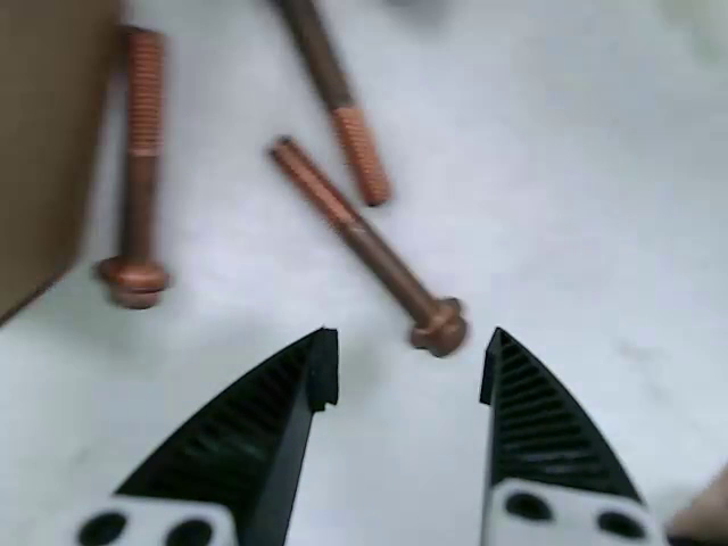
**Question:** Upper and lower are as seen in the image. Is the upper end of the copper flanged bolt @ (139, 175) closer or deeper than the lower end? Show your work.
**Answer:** Ends: upper (148, 31); lower (132, 308)
Axis, lower to upper (right, down, forward): (0.22, -0.90, -0.38)
Result: closer

